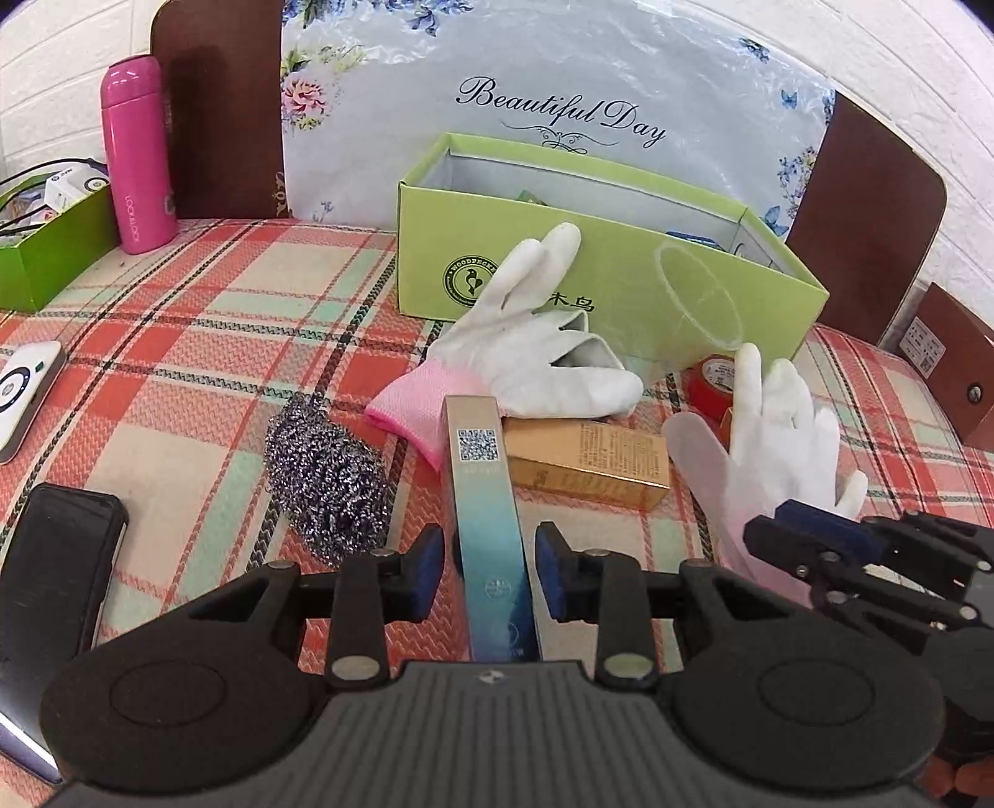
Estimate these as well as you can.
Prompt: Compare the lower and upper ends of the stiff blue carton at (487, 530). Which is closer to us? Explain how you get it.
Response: Ends: upper (471, 394); lower (504, 665)
Axis, lower to upper (right, down, forward): x=-0.12, y=-0.71, z=0.69
Result: the lower end

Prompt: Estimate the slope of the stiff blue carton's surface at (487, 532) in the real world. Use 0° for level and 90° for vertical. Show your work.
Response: Normal (right, down, forward): x=0.05, y=-0.70, z=-0.71
Up: x=0.16, y=-0.69, z=-0.71
Result: 6°

